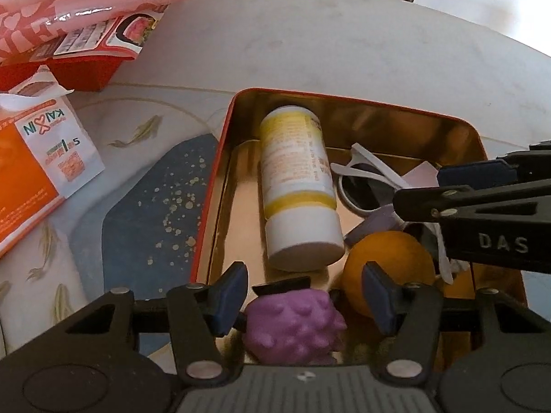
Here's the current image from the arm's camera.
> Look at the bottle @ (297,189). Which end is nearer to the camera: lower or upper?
the lower end
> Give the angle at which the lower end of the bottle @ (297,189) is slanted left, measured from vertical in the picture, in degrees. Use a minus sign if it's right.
-7
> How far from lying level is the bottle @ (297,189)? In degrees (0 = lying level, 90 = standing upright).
2°
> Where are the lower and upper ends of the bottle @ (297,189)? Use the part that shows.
(307,272) and (288,105)
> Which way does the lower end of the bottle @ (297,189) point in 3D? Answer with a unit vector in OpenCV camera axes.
[0.07, 0.87, -0.48]
